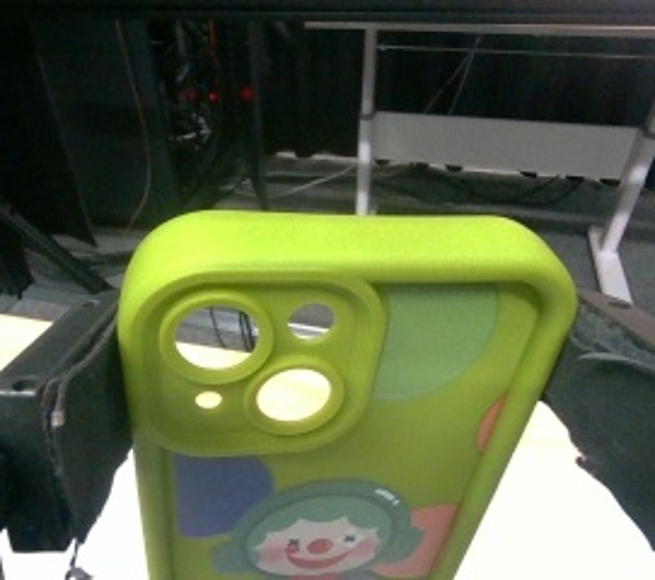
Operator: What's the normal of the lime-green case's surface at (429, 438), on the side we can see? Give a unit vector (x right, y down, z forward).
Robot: x=0.18, y=0.50, z=-0.85
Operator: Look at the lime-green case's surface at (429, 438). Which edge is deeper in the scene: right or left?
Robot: right
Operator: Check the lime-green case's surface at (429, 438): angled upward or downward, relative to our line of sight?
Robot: down
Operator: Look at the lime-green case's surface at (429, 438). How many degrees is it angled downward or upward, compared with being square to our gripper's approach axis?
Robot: 12° down
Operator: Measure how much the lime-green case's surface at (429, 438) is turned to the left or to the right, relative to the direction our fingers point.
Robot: 7° right
